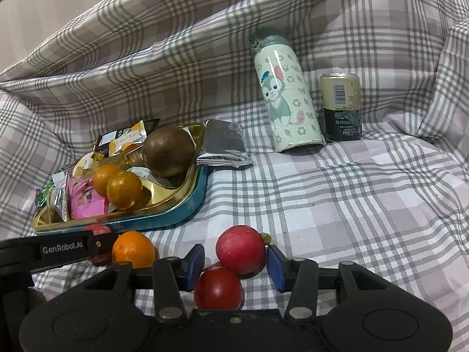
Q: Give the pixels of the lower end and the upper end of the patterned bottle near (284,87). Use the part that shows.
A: (301,149) and (263,28)
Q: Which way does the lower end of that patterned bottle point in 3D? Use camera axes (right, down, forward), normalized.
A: [0.19, 0.97, -0.13]
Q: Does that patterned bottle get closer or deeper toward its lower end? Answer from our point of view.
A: closer
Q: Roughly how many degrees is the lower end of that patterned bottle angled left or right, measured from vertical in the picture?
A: right by 17 degrees
